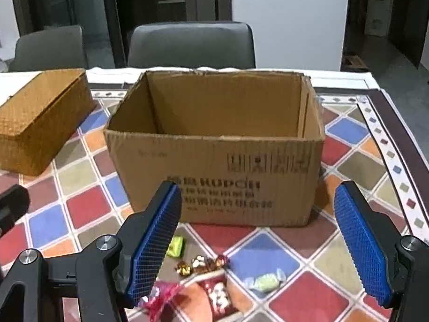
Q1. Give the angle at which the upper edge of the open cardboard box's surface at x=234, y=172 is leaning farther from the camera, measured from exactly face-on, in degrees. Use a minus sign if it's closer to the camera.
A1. -47

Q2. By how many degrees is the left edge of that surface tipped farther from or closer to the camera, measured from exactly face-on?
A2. 8 deg farther.

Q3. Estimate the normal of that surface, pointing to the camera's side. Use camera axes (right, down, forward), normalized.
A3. (-0.15, 0.69, -0.71)

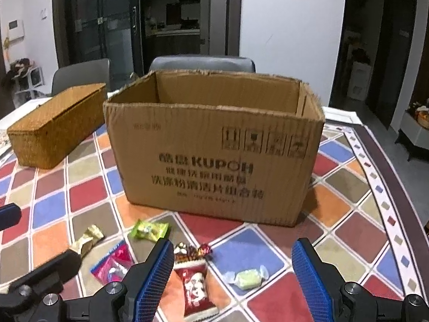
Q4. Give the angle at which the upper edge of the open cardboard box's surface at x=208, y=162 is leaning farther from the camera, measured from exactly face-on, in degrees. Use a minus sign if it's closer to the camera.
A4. -37

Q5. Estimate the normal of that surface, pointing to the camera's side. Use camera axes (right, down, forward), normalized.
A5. (-0.21, 0.58, -0.79)

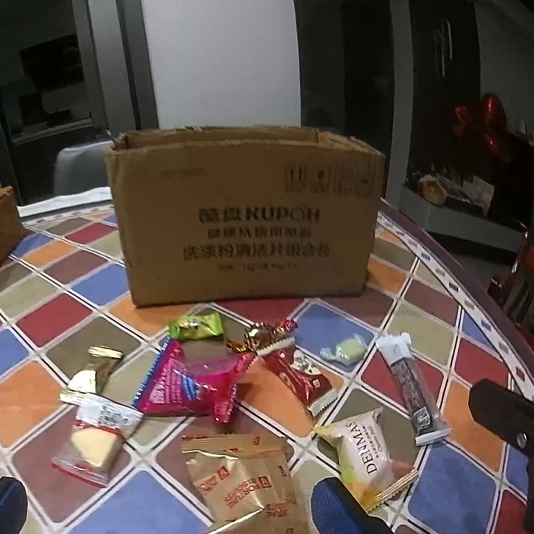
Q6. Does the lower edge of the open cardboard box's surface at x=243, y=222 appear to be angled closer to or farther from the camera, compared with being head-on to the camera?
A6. Farther.

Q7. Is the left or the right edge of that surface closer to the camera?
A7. Left.

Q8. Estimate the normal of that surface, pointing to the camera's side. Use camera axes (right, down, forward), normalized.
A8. (0.21, 0.51, -0.83)

